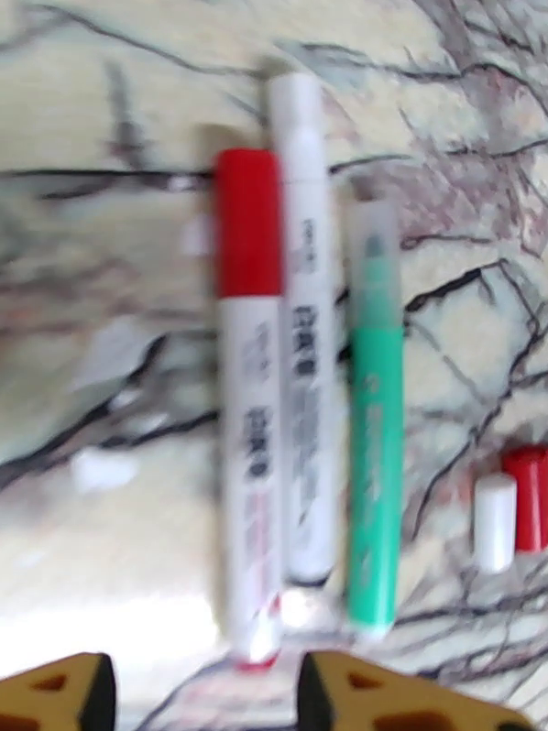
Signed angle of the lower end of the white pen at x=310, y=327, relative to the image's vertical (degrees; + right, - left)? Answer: 1
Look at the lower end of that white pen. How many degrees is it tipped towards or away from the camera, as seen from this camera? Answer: Away from the camera by 1 degree
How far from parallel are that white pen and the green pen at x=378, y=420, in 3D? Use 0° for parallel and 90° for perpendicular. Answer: 0 degrees
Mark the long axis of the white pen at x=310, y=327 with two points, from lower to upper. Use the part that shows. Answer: x=309, y=584 and x=298, y=72
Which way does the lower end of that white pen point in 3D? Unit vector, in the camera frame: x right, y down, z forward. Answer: (0.02, 1.00, 0.08)
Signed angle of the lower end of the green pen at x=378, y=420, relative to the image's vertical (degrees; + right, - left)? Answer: -1
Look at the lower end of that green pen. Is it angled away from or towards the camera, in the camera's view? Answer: Away from the camera
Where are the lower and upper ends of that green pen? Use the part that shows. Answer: x=368, y=637 and x=372, y=200
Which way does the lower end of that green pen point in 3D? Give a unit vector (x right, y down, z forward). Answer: (0.02, 1.00, 0.08)
